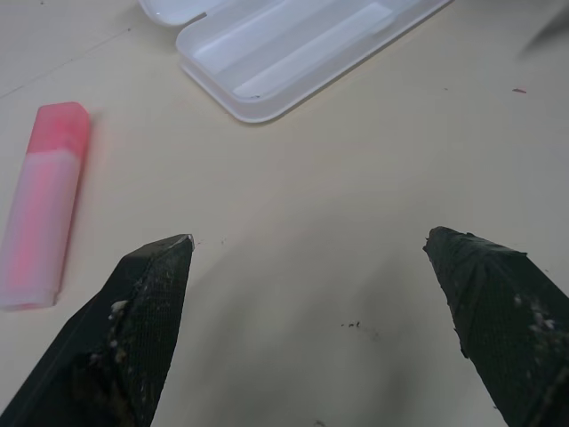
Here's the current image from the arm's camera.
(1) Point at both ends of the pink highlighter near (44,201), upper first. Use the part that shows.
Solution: (65,99) and (23,308)
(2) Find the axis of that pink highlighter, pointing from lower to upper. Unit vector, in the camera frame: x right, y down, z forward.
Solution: [-0.12, -0.89, 0.44]
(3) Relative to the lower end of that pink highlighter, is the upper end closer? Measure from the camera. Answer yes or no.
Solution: no
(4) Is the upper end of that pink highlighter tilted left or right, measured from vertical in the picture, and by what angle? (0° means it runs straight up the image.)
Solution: right by 11°
